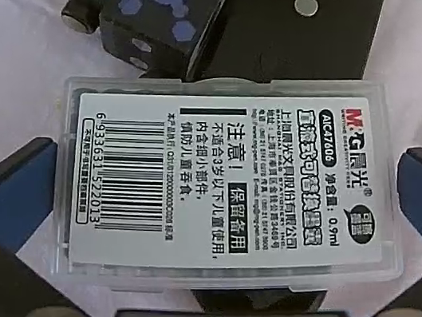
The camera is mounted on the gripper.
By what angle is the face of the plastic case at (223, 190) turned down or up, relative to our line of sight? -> up by 12°
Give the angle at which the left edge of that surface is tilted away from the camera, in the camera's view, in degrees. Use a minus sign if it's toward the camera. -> -3
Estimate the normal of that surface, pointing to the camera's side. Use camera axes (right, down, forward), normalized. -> [0.03, -0.25, -0.97]
